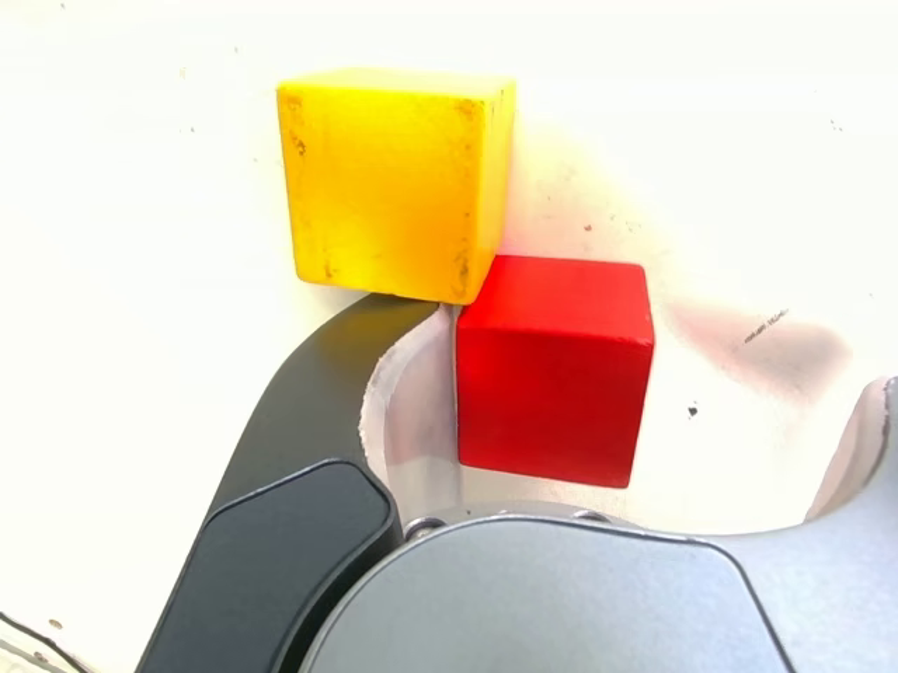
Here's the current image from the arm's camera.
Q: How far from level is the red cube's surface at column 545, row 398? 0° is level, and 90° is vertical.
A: 1°.
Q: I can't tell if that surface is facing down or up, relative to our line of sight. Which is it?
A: Down.
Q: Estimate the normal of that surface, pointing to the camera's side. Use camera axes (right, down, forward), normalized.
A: (-0.24, 0.46, -0.86)
